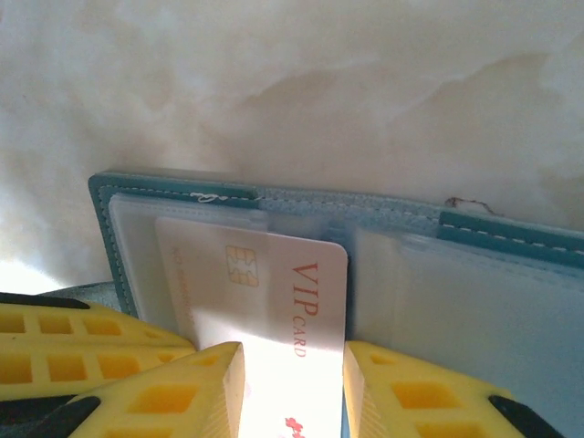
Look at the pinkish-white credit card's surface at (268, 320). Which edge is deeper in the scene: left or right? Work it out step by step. Normal (right, down, forward): [-0.38, 0.35, -0.86]
Result: The left edge
